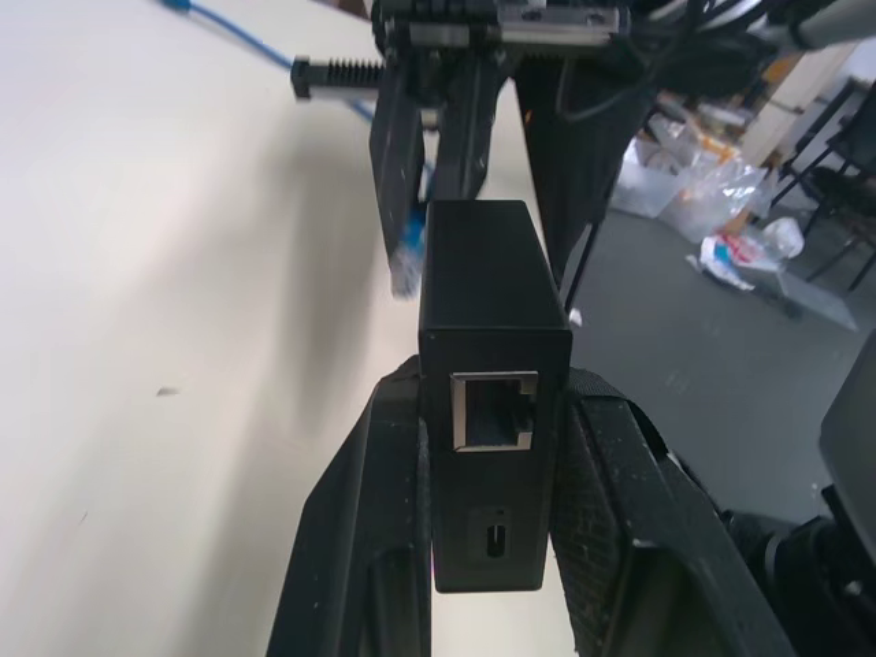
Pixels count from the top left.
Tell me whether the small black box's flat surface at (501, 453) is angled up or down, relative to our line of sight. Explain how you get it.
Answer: Normal (right, down, forward): [-0.04, 0.36, -0.93]
Result: down
